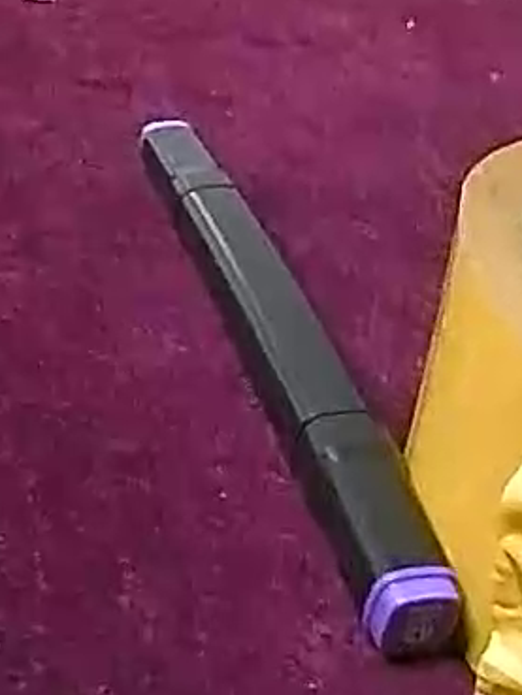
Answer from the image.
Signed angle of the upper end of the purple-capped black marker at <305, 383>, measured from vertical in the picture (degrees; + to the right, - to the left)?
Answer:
-28
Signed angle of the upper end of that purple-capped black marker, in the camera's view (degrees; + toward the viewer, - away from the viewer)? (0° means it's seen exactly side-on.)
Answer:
-52
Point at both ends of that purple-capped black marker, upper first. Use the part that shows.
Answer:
<151, 123> and <435, 657>
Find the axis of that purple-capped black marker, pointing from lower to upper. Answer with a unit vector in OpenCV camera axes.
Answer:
(-0.29, -0.57, 0.77)
